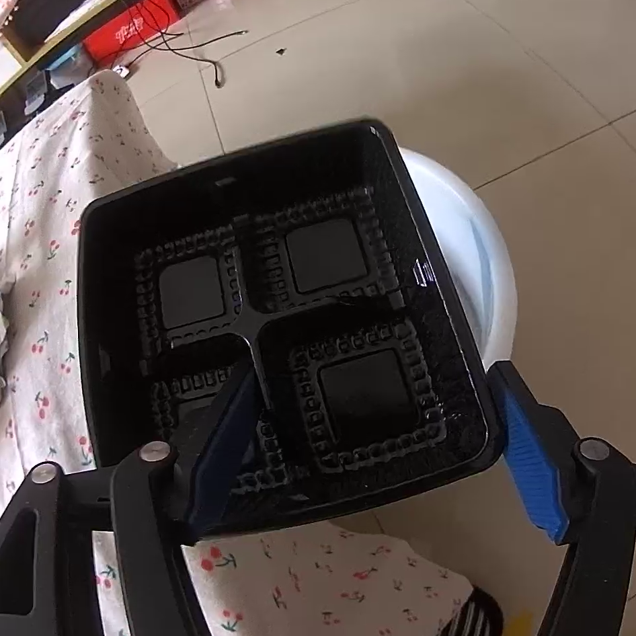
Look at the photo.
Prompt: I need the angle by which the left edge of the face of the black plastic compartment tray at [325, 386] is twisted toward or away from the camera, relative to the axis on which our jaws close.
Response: 2 degrees toward

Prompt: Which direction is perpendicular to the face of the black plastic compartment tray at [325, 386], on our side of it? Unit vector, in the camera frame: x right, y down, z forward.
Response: (-0.08, -0.26, -0.96)

